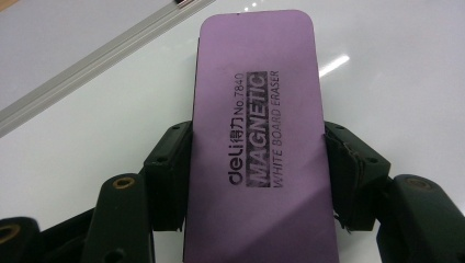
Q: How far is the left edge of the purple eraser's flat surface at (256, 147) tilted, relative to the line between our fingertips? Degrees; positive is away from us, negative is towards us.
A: 5
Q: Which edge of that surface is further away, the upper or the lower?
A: the upper edge
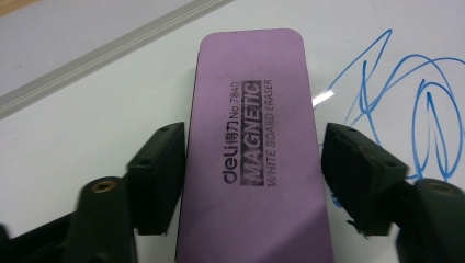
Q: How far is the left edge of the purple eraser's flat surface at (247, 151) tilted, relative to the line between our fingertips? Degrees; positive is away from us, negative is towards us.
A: 4
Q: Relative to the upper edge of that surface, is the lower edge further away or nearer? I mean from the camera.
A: nearer
